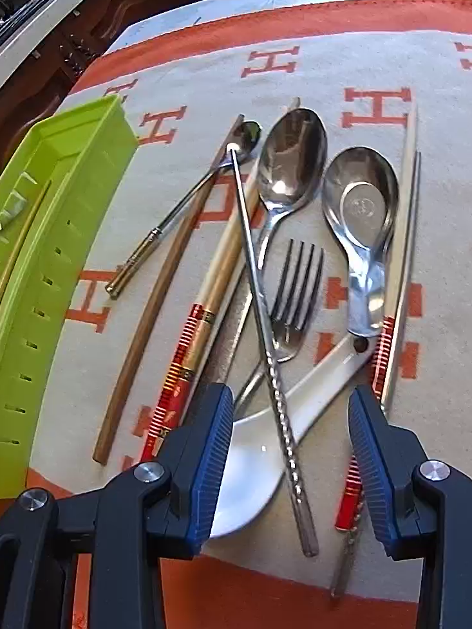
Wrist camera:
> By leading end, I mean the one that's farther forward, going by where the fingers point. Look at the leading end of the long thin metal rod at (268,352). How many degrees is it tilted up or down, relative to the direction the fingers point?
47° up
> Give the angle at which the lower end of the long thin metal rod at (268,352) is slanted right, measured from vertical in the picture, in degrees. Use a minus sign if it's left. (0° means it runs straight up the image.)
11
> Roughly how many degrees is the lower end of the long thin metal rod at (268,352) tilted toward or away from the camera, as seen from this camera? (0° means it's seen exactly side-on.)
28° toward the camera
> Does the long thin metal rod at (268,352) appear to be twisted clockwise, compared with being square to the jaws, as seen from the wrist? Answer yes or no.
no
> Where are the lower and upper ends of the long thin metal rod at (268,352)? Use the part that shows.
(311,556) and (231,146)
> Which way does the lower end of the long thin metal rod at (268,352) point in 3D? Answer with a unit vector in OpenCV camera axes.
x=0.14, y=0.88, z=-0.45
